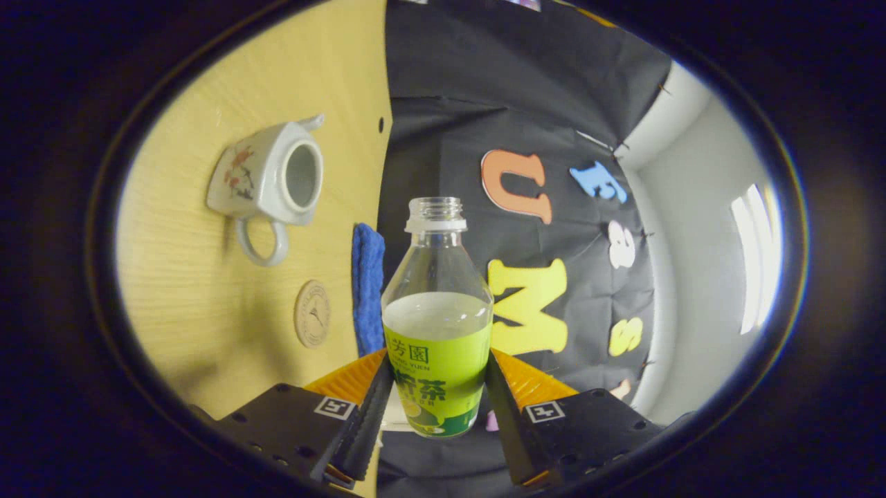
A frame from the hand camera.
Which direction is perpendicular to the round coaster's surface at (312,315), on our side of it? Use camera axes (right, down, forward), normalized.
[1.00, -0.04, 0.07]
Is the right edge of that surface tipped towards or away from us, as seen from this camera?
away from us
